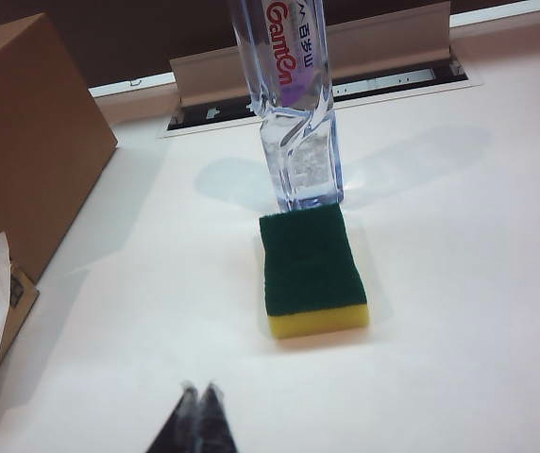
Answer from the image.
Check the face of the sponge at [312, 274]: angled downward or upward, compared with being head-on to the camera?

upward

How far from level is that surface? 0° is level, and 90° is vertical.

1°

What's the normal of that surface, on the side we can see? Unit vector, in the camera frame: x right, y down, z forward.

x=-0.18, y=-0.69, z=-0.70

